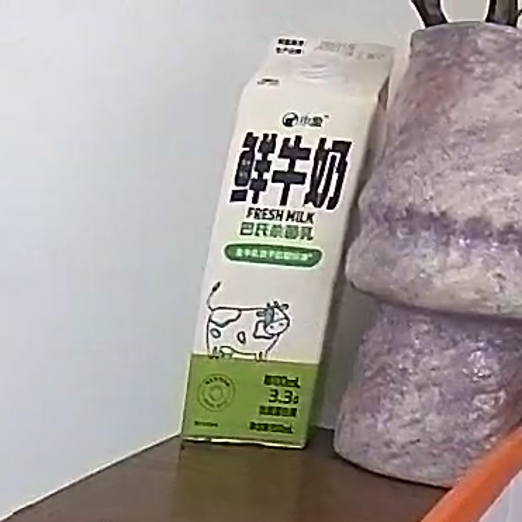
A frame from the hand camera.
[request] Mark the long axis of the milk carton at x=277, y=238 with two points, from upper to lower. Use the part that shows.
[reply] x=319, y=39 and x=249, y=443
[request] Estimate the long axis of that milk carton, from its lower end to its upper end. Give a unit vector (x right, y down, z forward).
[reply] (0.10, -0.99, -0.04)
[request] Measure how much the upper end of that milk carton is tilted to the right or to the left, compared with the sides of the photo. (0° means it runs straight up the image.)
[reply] right by 10 deg
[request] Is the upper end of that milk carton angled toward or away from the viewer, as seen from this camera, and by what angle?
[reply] toward by 1 deg
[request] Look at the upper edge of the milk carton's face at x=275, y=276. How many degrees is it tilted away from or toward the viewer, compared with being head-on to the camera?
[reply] toward by 3 deg
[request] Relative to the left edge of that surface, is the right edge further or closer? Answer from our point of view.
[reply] closer
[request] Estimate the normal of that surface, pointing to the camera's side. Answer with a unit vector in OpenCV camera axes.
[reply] (-0.18, 0.03, -0.98)
